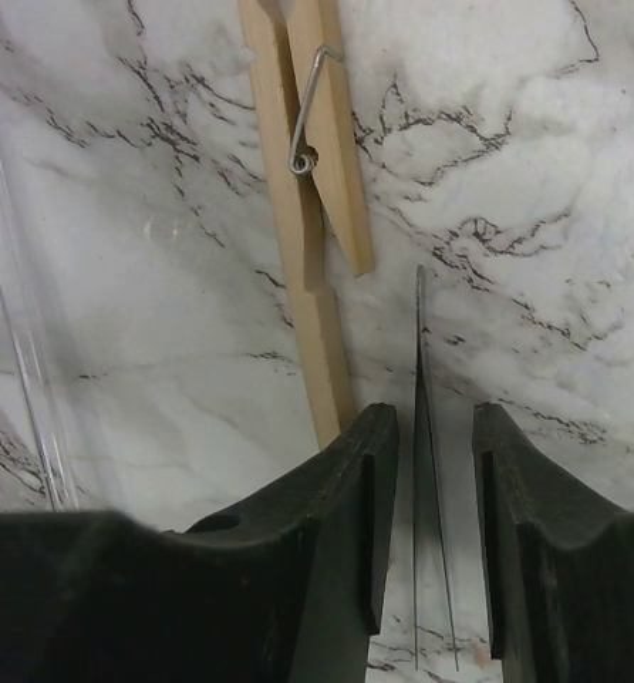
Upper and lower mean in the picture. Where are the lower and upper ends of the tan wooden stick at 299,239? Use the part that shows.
338,443 and 255,0
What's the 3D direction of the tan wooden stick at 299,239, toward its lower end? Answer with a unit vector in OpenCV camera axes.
[0.17, 0.94, 0.29]
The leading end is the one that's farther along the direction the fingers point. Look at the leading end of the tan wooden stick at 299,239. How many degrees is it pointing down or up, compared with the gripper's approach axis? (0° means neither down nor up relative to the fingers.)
Up by 59°.
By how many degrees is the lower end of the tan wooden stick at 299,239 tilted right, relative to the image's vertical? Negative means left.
11
